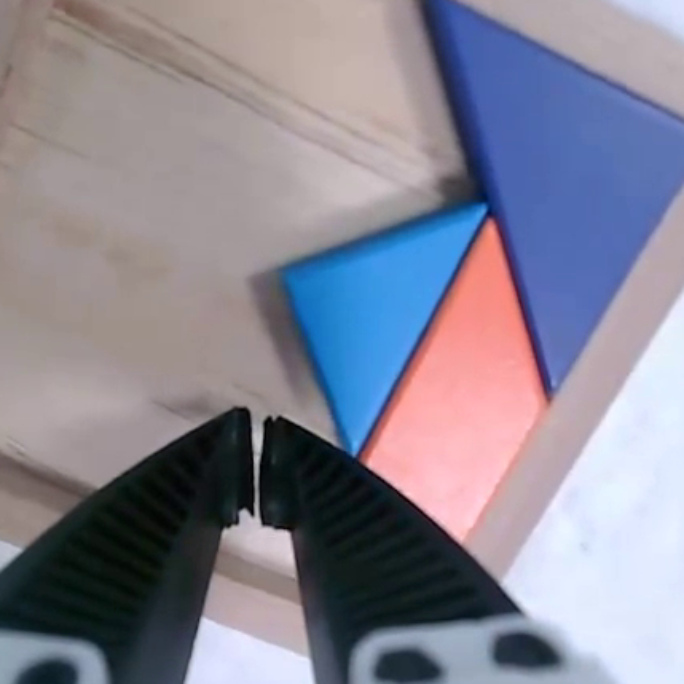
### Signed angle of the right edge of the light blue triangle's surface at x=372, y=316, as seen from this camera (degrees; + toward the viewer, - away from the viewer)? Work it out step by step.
Normal (right, down, forward): x=0.06, y=0.29, z=-0.96
Result: -6

